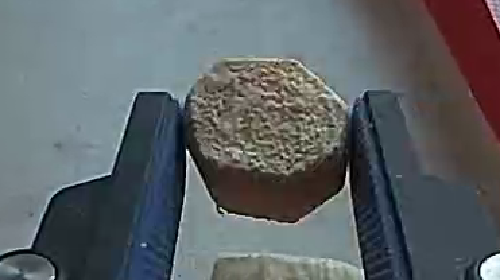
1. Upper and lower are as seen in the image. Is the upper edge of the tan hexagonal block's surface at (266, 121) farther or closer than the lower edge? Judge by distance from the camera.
farther
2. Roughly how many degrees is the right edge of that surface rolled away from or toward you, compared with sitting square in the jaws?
away by 2°
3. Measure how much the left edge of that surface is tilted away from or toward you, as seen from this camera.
toward by 3°
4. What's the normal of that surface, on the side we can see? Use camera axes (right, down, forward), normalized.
x=0.03, y=-0.51, z=-0.86
